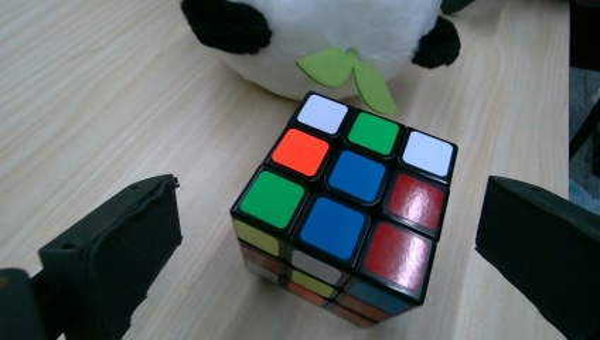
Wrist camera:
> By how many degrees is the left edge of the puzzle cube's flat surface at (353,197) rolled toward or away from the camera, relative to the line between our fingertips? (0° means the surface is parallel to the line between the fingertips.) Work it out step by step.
Normal (right, down, forward): (0.07, -0.53, -0.85)
Line between the fingertips: (1.00, 0.00, 0.00)
Result: 4 degrees toward.
